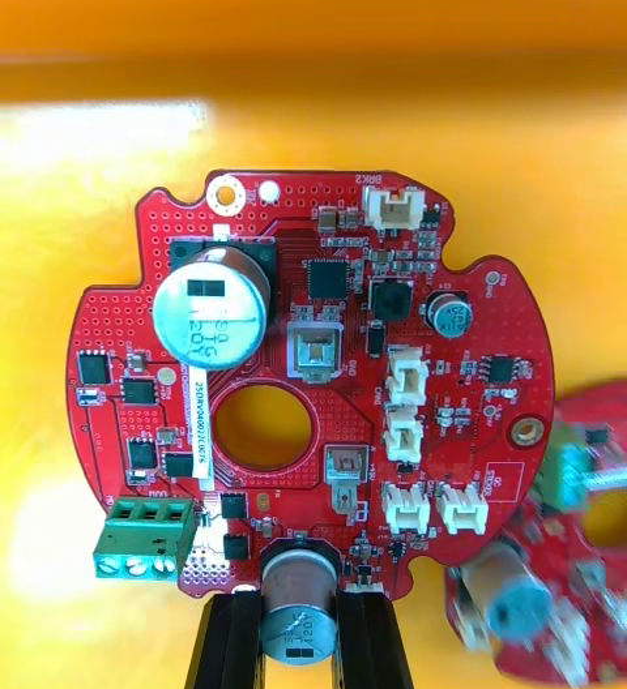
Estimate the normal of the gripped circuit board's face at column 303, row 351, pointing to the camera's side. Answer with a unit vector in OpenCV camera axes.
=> (0.04, 0.31, -0.95)
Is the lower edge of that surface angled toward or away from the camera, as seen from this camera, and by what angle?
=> Away from the camera by 19 degrees.
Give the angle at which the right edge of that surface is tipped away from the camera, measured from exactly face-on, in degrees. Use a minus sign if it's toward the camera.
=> 1
